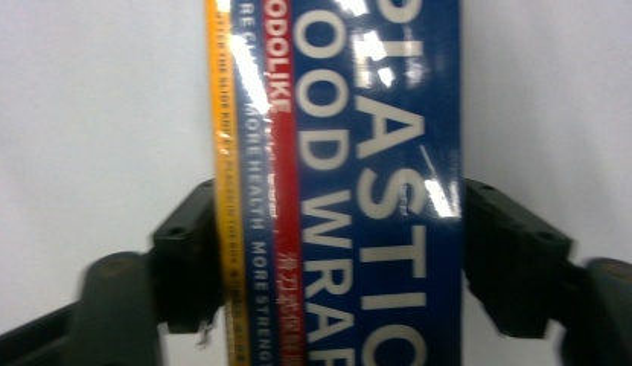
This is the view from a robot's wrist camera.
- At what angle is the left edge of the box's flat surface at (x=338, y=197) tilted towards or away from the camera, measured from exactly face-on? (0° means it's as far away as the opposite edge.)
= 6° towards the camera
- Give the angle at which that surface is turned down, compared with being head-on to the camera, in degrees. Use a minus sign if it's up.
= 7
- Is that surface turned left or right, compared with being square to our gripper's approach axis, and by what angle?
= 0°
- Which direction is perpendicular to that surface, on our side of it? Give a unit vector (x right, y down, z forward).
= (0.03, 0.08, -1.00)
